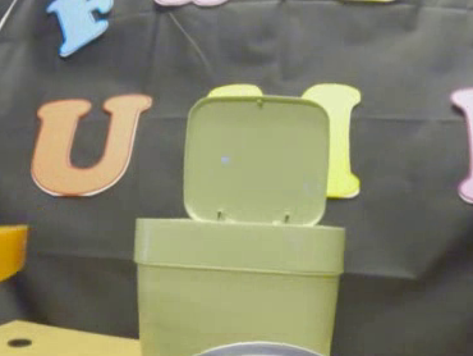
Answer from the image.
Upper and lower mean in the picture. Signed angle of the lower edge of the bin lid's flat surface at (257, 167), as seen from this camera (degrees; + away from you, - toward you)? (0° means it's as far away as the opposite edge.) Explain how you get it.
Normal (right, down, forward): [-0.13, -0.04, -0.99]
Result: -4

